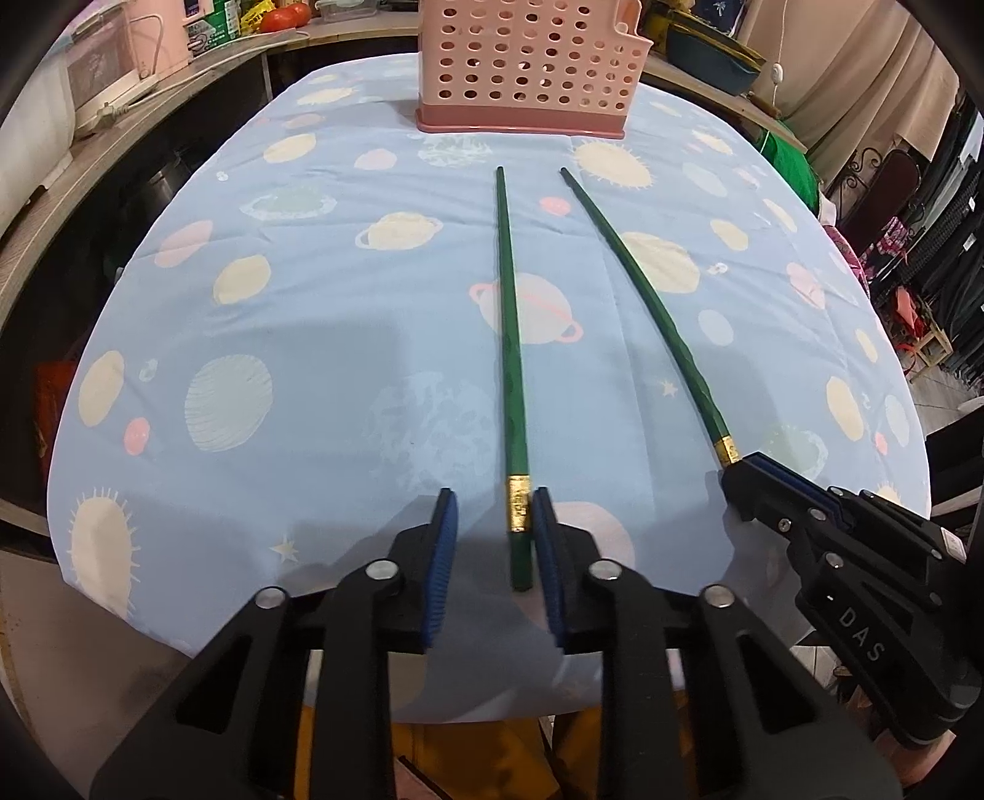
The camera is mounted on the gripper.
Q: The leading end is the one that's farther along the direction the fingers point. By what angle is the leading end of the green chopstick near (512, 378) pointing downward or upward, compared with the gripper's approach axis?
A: Up by 49 deg
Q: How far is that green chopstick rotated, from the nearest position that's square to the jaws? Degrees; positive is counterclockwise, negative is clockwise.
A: 2
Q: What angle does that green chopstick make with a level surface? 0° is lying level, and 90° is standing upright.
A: 1 deg
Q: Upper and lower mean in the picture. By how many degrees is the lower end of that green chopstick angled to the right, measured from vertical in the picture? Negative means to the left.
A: 3
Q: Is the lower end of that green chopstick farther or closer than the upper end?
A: Closer
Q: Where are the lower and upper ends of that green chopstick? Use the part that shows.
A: (521, 591) and (499, 166)
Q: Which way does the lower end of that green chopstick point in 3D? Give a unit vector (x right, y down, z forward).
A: [0.02, 0.90, -0.44]
